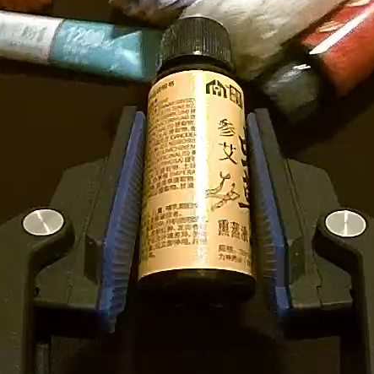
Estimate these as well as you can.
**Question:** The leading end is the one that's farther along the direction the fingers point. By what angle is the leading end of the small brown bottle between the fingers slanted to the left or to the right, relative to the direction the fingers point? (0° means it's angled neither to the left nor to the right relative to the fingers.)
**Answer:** To the right by 1 degree.

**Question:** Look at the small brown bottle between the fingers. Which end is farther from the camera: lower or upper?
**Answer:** The upper end.

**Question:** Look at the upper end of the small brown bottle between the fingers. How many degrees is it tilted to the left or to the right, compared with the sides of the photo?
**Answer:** To the right by 1 degree.

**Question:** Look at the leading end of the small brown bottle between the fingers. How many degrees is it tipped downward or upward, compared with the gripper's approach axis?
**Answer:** Upward by 29 degrees.

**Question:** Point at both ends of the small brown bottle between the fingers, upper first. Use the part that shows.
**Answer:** (x=199, y=17) and (x=195, y=302)

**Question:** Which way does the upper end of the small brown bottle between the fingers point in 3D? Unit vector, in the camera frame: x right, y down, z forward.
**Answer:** (0.02, -0.90, 0.43)

